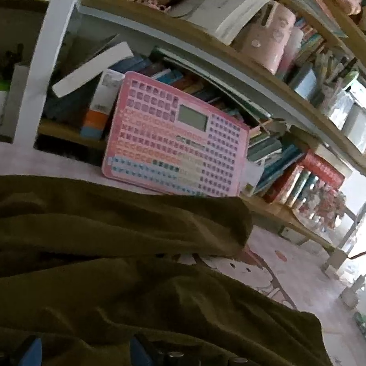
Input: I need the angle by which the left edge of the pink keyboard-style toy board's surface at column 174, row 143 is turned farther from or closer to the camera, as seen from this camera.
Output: 30° closer.
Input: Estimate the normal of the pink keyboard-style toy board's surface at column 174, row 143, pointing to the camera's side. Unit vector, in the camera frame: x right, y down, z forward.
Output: x=0.52, y=0.02, z=-0.85
